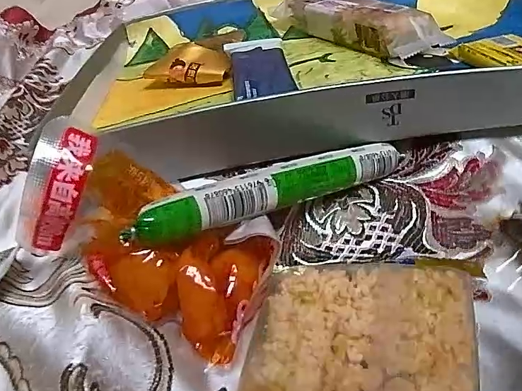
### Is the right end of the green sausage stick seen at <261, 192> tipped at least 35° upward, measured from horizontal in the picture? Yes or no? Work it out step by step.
Ends: right <400, 153>; left <123, 238>
Result: no

